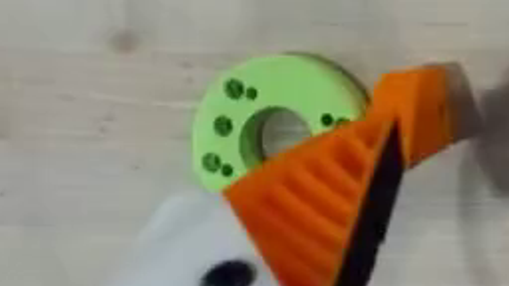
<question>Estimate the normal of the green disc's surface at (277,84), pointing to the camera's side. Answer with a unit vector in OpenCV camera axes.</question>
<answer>x=-0.44, y=0.12, z=-0.89</answer>
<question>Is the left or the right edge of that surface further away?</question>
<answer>Left.</answer>
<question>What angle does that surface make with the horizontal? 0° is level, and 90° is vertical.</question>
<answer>0 degrees.</answer>
